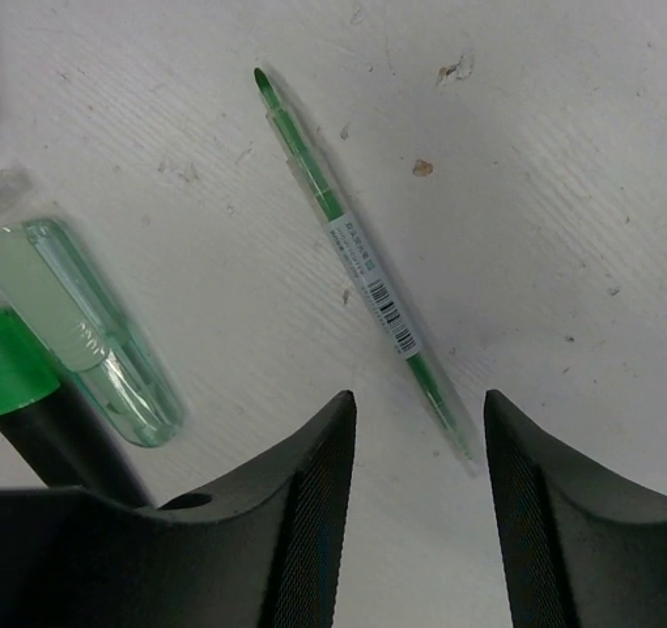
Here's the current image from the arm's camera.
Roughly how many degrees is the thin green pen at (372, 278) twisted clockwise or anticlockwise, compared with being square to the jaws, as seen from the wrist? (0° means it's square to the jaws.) Anticlockwise by 30°.
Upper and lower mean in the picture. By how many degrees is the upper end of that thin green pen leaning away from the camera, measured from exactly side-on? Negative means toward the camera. -14
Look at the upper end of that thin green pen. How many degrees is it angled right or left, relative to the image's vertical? Left by 30°.
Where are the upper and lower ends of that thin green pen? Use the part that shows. (253, 69) and (480, 468)
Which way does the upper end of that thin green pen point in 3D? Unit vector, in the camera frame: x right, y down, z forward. [-0.50, -0.84, -0.22]
